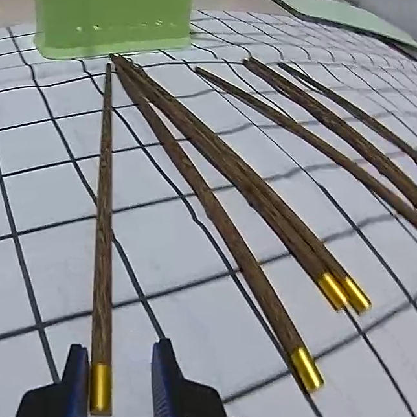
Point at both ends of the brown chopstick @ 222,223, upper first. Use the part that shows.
114,65 and 315,390
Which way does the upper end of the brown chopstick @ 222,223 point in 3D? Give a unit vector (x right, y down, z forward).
x=-0.41, y=-0.67, z=0.62
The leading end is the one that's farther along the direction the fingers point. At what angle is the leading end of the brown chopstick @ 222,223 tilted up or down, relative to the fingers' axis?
up by 35 degrees
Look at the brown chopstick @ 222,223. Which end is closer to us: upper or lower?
the lower end
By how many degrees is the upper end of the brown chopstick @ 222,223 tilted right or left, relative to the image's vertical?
left by 32 degrees
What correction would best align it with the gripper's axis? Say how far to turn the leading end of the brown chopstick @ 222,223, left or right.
turn it right by 19 degrees
